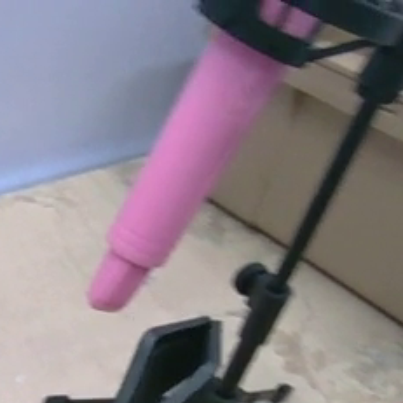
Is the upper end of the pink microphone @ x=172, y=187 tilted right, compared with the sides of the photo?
Yes
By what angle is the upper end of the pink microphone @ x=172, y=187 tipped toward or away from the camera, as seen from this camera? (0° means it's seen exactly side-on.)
18 deg toward
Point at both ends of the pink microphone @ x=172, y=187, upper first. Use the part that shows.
x=253, y=45 and x=101, y=311
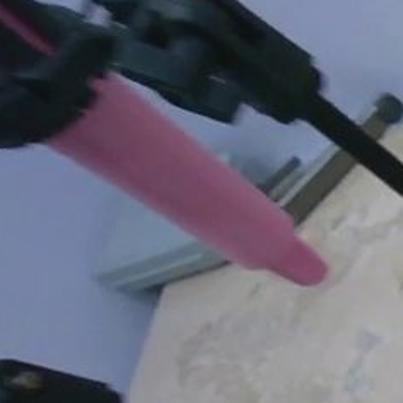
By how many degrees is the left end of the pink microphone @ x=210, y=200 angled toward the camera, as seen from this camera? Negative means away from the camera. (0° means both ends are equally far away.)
39
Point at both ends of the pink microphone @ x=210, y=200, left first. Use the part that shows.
x=73, y=103 and x=321, y=280
